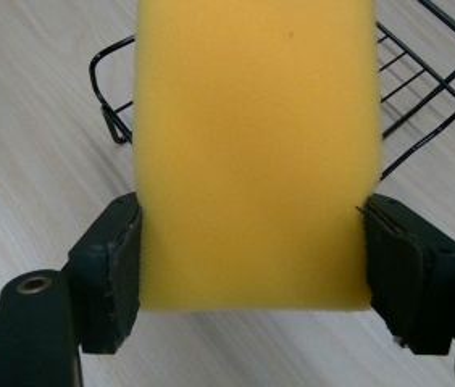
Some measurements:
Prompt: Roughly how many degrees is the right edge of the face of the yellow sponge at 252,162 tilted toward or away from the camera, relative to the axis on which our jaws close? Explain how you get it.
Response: Normal (right, down, forward): x=0.01, y=-0.06, z=-1.00
Line between the fingertips: x=1.00, y=0.01, z=0.02
Result: toward by 1°

